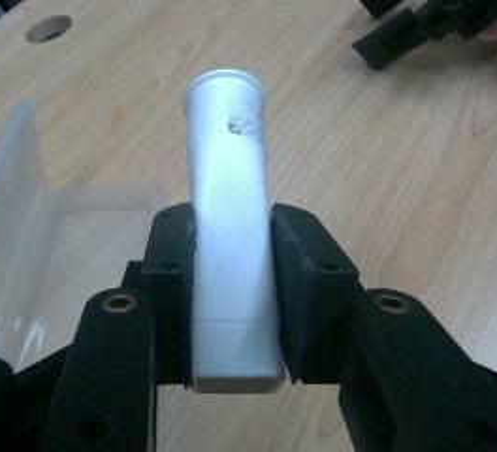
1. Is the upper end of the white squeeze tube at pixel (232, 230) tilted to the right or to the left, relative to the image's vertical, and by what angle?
3° left
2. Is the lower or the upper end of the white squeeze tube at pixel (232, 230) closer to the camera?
Lower
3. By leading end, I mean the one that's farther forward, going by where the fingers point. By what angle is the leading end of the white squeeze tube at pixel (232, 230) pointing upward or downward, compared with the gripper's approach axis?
47° up
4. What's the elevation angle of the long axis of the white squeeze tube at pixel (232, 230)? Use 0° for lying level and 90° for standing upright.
10°
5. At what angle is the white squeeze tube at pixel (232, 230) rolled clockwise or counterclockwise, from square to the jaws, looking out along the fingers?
1° CCW
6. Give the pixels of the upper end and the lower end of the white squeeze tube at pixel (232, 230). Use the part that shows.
(224, 70) and (239, 392)
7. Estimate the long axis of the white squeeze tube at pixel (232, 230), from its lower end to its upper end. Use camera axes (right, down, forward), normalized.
x=-0.06, y=-0.91, z=0.41
